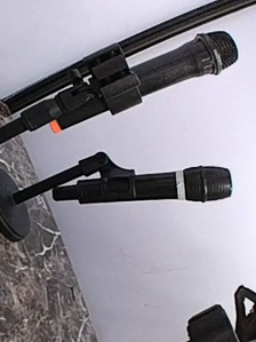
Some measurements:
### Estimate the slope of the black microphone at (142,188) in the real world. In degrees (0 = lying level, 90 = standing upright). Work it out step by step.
Ends: right (231,182); left (52,195)
Axis, left to right (right, down, forward): x=0.99, y=-0.10, z=-0.10
Up: x=0.92, y=-0.39, z=-0.04
Result: 72 degrees

